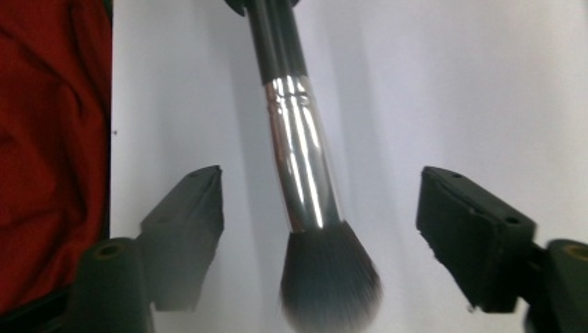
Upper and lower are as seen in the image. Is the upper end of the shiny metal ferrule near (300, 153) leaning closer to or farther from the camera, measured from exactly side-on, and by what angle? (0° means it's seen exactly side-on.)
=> 9° farther.
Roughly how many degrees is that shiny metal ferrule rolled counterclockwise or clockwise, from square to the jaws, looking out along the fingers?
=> 11° CCW.
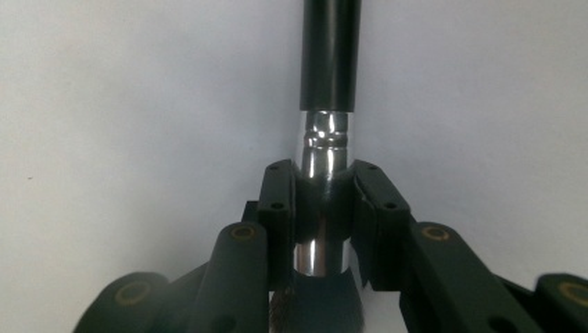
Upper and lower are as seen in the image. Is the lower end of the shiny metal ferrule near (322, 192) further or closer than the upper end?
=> Further.
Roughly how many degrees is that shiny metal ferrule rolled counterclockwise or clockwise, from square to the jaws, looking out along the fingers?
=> 2° CCW.
